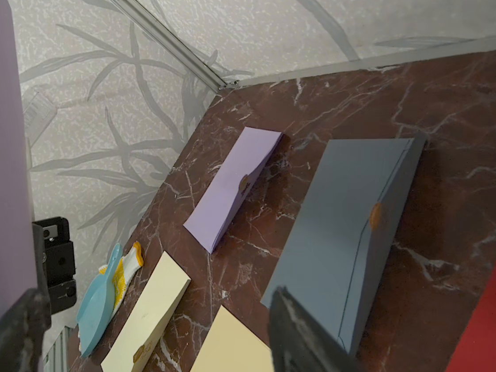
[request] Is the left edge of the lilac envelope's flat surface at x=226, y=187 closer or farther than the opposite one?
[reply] Farther
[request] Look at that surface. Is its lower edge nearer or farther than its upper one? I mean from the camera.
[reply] Nearer
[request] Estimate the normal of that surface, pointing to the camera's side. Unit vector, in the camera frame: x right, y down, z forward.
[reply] (-0.64, -0.50, -0.58)
